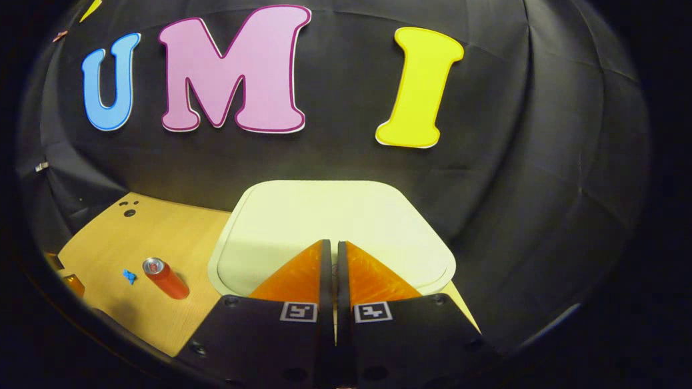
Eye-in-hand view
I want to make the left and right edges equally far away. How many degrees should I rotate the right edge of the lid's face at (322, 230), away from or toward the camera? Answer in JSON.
{"turn": "toward", "degrees": 1}
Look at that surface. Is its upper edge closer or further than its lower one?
Further.
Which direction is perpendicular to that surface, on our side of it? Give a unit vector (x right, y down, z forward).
[0.06, -0.86, -0.50]
